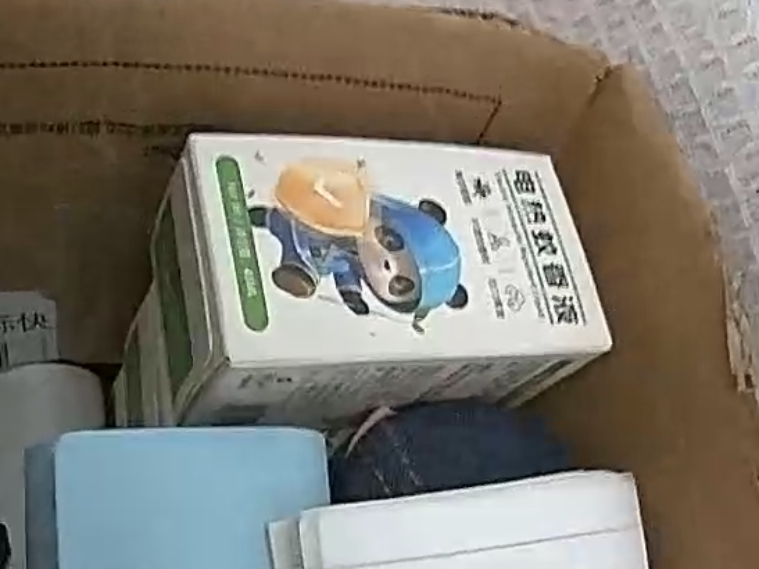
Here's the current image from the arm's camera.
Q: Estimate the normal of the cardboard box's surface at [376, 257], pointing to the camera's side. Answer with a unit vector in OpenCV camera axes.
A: (0.37, -0.43, -0.82)
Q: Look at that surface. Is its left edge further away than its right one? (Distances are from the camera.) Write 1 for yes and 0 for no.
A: 0
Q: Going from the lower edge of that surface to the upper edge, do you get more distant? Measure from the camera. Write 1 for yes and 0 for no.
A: 1
